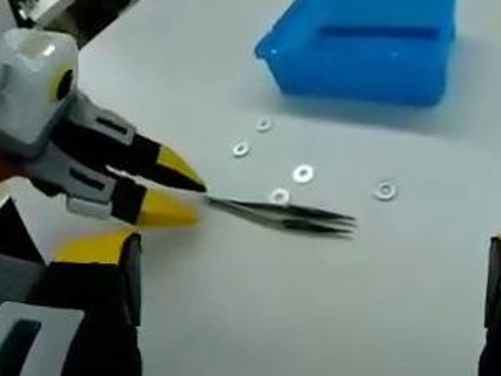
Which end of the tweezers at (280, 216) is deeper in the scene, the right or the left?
the left end

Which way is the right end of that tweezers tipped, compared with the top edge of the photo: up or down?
down

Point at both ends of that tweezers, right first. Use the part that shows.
(355, 226) and (207, 201)

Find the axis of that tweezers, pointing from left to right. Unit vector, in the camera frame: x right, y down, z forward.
[0.84, 0.13, -0.53]

